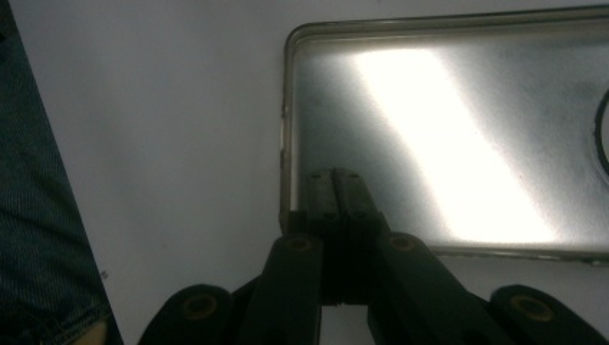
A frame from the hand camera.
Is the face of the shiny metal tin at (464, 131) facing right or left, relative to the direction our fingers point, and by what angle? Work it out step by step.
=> Normal (right, down, forward): [-0.14, -0.06, -0.99]
Fingers: [-0.01, -0.31, 0.95]
Result: 9 degrees left
